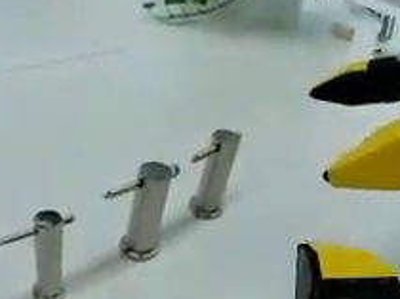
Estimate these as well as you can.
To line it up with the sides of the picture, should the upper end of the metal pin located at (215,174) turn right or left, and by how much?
Turn it left by 15 degrees.

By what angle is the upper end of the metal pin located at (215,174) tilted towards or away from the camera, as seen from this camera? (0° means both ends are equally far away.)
Towards by 33 degrees.

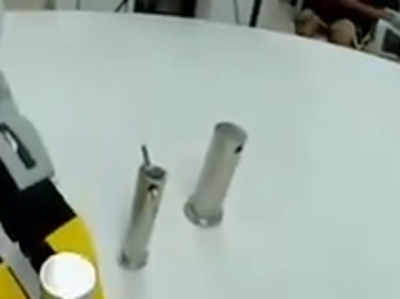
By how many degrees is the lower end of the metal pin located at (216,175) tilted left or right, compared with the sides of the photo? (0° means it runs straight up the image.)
Left by 19 degrees.

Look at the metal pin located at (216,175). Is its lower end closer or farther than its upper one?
Farther.

